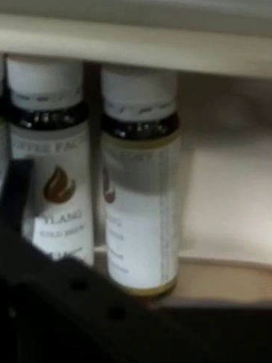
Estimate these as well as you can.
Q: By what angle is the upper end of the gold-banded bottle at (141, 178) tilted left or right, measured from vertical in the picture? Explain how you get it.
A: Ends: upper (139, 63); lower (143, 298)
Result: Left by 1 degree
